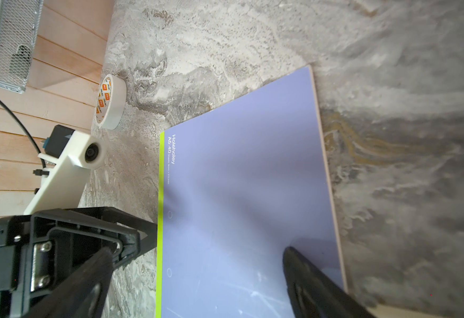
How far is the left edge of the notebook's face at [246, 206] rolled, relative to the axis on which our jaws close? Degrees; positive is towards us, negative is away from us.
-44
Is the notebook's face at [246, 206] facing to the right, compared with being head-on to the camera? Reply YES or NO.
NO
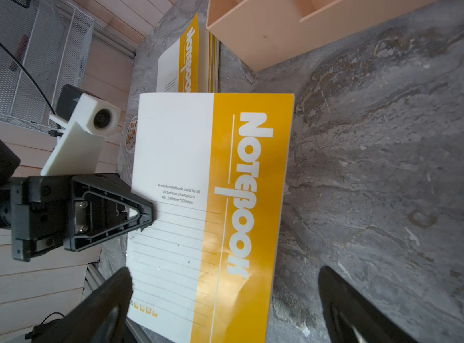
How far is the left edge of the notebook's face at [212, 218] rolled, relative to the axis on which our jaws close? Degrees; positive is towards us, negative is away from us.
-21
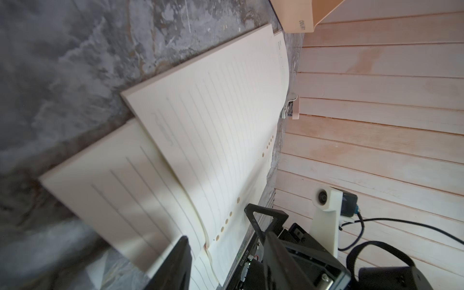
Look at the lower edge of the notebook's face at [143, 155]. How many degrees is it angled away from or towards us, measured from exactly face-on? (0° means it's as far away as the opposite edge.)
Away by 11 degrees
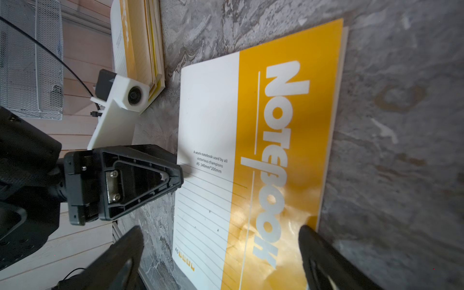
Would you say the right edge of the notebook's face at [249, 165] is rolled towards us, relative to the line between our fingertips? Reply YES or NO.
YES
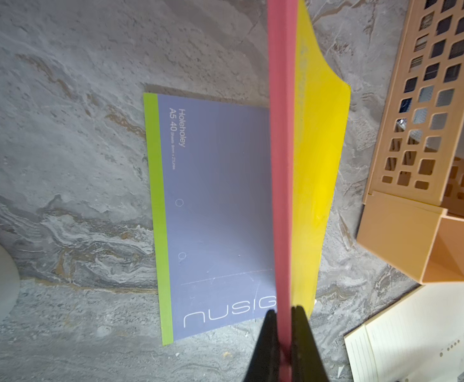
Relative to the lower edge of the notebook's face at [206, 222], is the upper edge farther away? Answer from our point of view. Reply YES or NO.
NO
